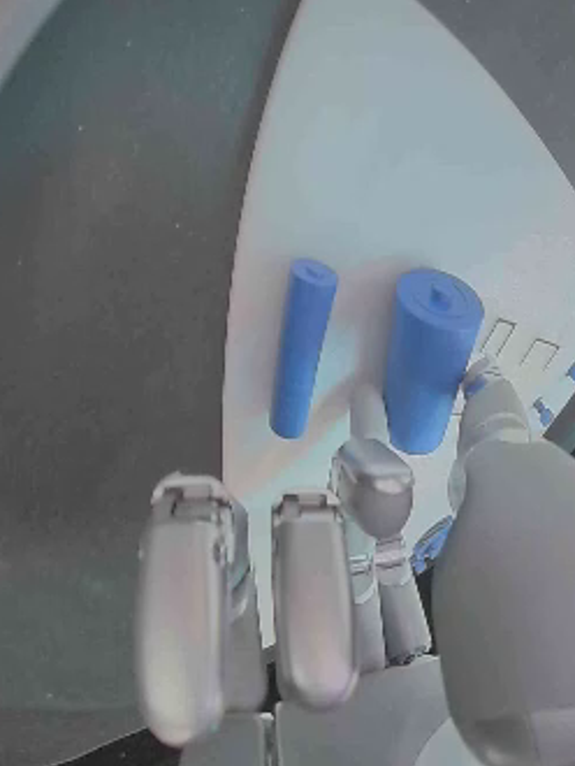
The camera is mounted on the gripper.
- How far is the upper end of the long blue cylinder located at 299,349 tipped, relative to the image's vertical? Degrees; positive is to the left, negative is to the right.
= -10
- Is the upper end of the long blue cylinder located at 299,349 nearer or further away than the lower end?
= Nearer.
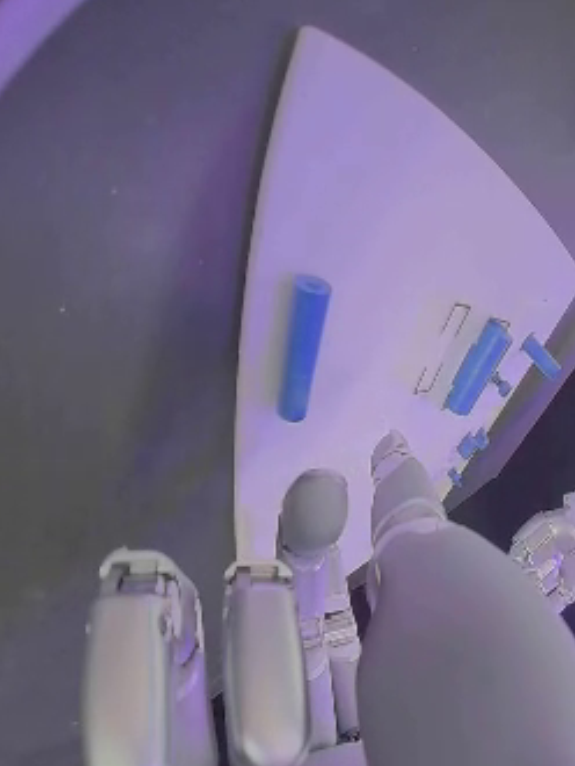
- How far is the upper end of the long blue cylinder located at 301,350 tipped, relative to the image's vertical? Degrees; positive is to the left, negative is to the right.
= -9
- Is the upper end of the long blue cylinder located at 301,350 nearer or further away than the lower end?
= Nearer.
